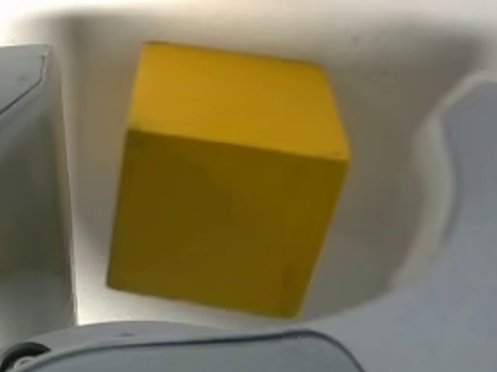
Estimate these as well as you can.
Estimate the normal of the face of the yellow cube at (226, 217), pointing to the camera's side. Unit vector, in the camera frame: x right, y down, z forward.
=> [0.06, 0.48, -0.87]
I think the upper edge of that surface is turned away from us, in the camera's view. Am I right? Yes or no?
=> No.
